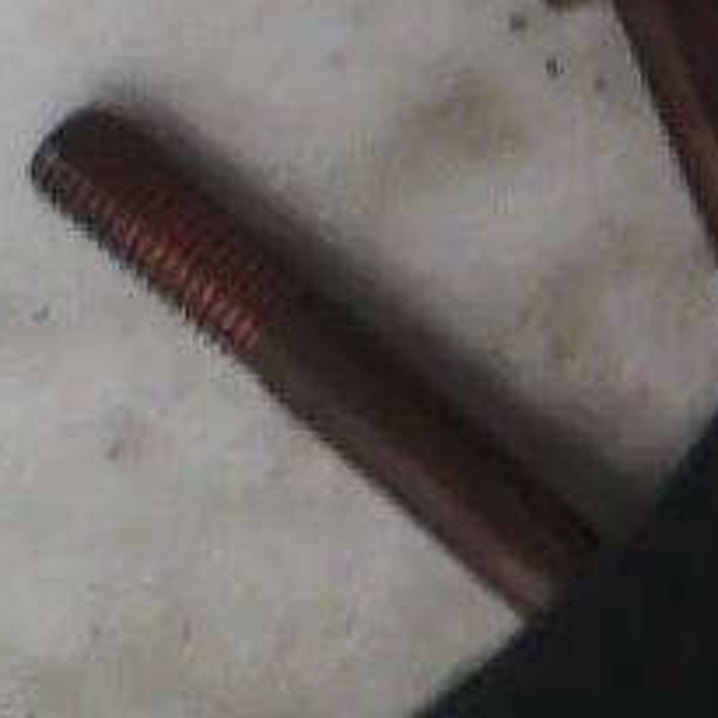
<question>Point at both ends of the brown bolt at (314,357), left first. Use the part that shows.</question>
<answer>(52,132) and (569,579)</answer>
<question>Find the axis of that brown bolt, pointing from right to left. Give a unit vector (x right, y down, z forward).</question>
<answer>[-0.75, -0.66, 0.08]</answer>
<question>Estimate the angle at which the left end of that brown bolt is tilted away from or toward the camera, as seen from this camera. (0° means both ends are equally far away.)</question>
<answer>away by 6°</answer>
